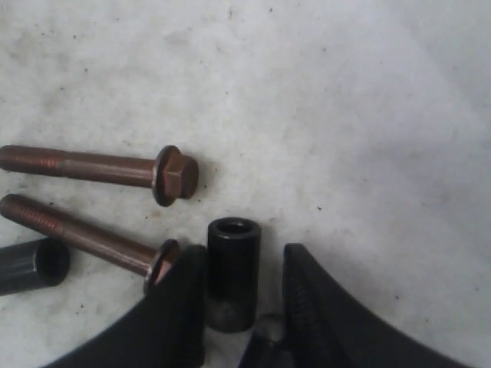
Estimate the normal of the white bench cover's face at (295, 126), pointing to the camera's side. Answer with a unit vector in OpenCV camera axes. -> [-0.16, 0.20, -0.97]
